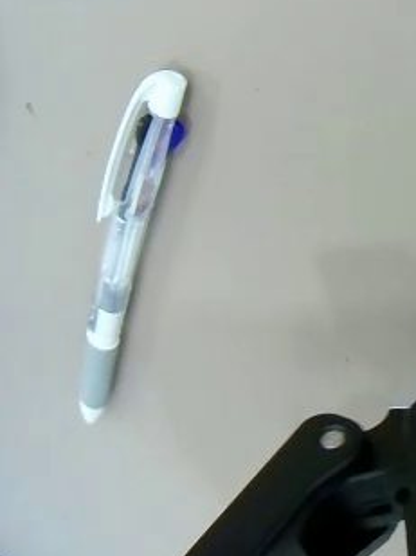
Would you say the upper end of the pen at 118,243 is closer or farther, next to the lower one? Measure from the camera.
Closer.
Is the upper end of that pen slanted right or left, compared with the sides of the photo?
Right.
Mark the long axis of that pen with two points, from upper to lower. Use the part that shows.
163,67 and 95,423
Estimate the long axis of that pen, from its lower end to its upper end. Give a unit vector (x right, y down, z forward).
[0.24, -0.71, -0.66]
